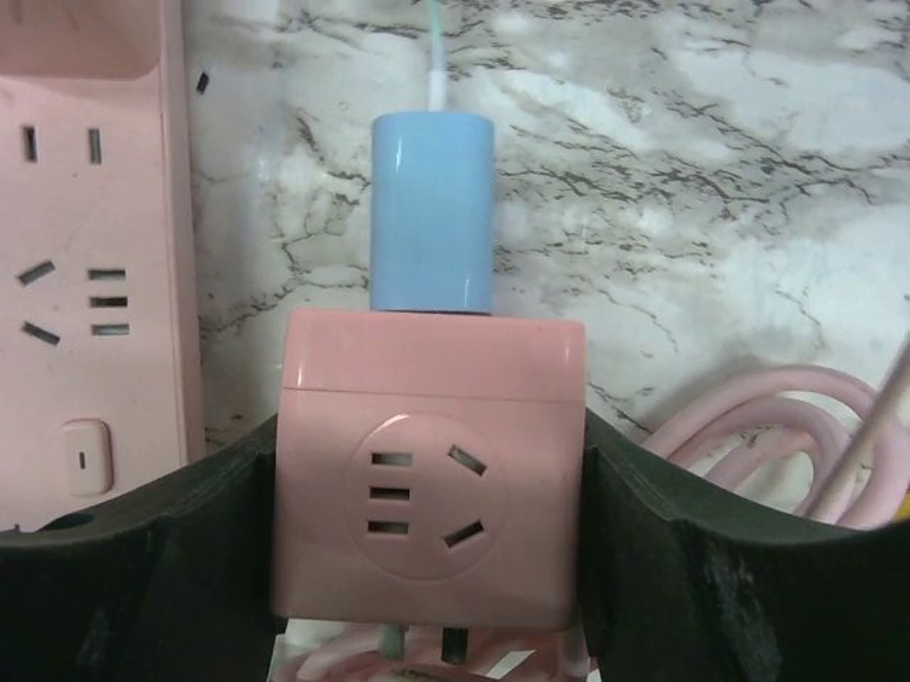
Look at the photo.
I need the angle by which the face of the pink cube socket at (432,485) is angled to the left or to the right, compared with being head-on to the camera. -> 3° to the left
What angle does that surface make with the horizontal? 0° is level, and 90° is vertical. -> 14°
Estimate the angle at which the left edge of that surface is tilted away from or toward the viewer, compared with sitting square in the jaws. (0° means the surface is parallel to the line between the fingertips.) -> 0°
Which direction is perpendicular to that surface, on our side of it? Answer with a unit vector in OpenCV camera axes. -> [-0.02, -0.11, -0.99]
